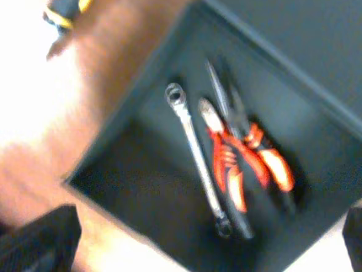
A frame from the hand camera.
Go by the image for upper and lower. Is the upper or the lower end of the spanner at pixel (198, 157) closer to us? upper
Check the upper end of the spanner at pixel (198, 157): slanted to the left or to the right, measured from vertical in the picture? left
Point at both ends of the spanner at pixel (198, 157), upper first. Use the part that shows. (172, 83) and (226, 237)
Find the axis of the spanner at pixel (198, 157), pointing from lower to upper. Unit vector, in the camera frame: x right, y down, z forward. [-0.33, -0.92, -0.20]
